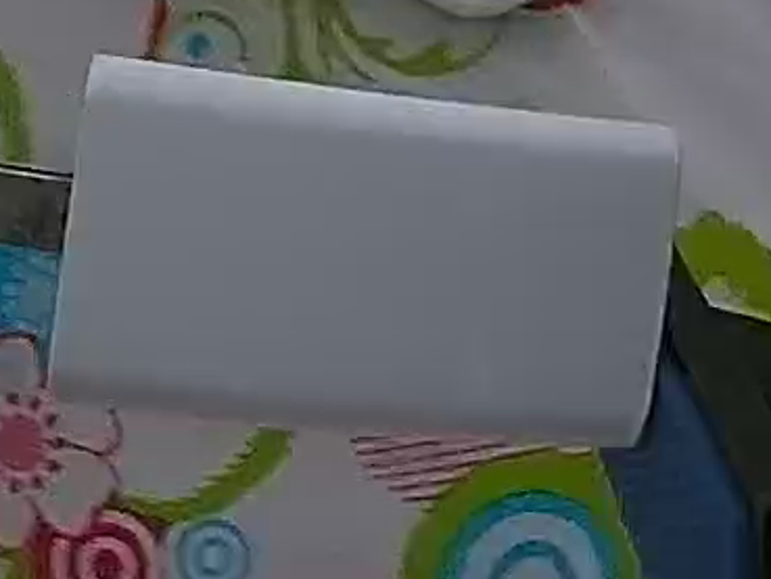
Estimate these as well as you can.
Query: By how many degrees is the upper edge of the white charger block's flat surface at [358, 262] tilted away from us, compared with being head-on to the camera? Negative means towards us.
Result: -6
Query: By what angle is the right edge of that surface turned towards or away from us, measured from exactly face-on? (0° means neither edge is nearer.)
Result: 8° away
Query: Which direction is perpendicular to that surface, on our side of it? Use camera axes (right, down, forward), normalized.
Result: (0.16, 0.12, -0.98)
